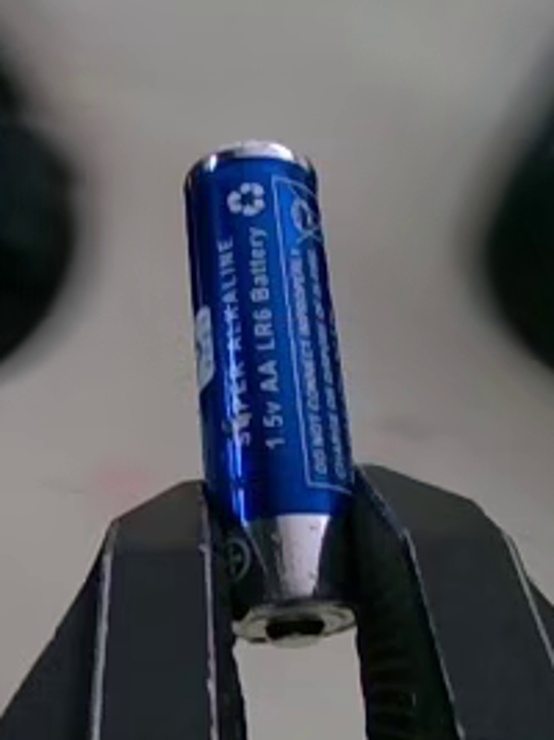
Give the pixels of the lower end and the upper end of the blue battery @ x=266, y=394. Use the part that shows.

x=287, y=640 and x=243, y=145

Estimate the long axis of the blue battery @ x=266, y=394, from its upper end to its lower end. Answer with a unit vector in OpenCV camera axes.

x=0.08, y=0.84, z=-0.54

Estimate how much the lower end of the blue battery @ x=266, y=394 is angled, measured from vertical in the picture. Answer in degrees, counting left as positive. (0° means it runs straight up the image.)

-5

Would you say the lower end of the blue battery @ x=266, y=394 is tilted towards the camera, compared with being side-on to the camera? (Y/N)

Y

